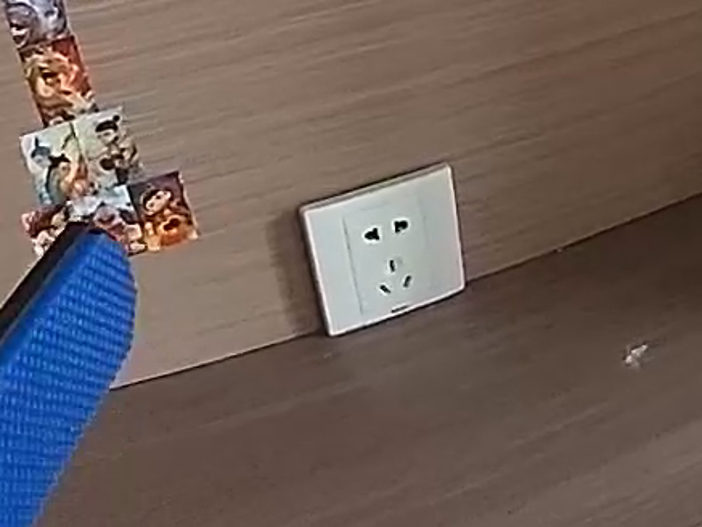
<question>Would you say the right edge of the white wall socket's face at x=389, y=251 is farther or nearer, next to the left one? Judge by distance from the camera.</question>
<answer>farther</answer>
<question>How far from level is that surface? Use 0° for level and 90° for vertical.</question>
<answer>90 degrees</answer>
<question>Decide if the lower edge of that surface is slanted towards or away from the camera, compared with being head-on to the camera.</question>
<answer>away from the camera</answer>
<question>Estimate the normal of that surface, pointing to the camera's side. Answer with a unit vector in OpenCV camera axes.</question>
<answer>(0.35, 0.50, -0.80)</answer>
